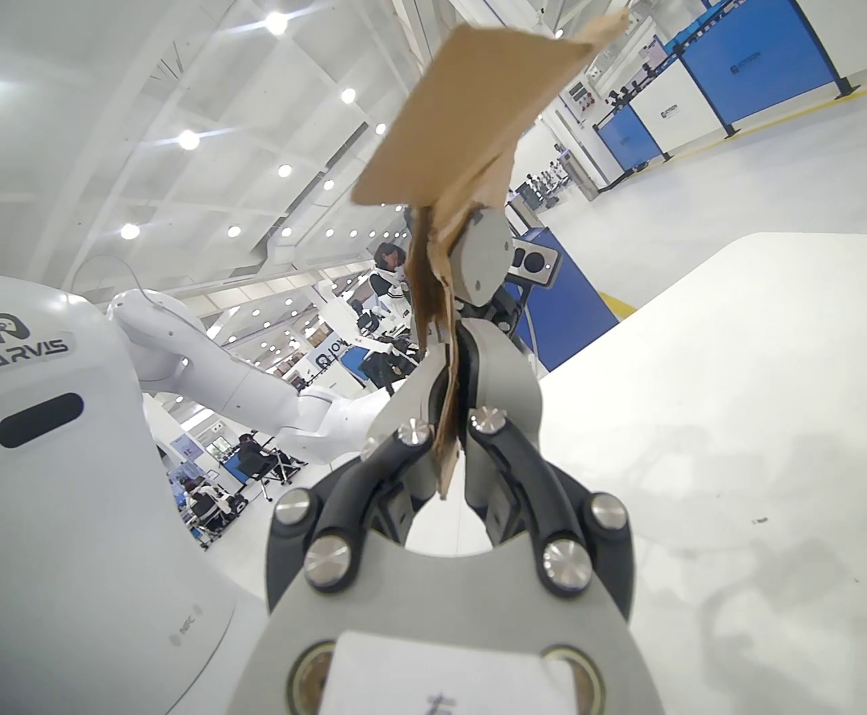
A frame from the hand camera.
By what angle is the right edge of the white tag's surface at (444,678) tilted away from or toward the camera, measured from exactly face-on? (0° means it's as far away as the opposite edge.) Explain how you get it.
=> Normal (right, down, forward): [-0.03, -0.85, -0.52]
Result: toward by 1 degree
